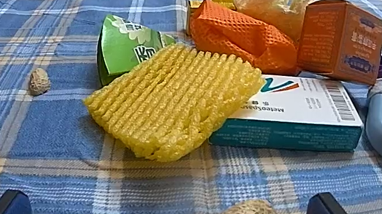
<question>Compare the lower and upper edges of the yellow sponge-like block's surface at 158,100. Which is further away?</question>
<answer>upper</answer>
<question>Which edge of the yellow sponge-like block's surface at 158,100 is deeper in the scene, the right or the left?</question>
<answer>left</answer>
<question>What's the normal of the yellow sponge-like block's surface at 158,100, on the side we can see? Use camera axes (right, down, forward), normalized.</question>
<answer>x=-0.22, y=-0.75, z=-0.62</answer>
